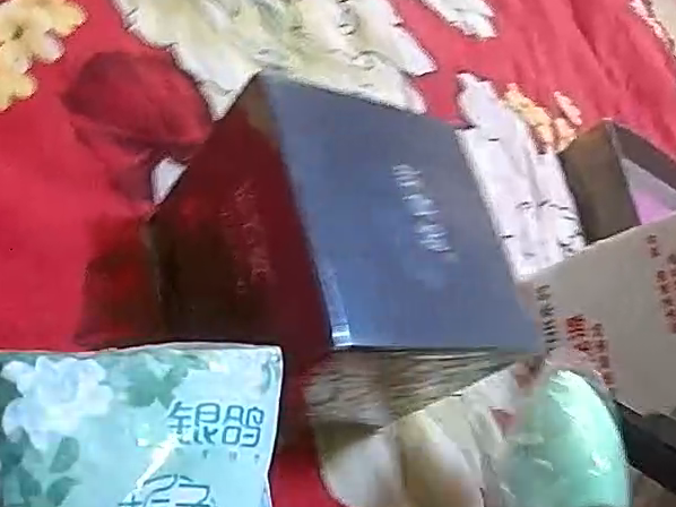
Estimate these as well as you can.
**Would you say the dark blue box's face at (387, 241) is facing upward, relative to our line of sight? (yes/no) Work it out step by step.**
Normal (right, down, forward): (0.58, -0.46, -0.67)
Result: Yes.

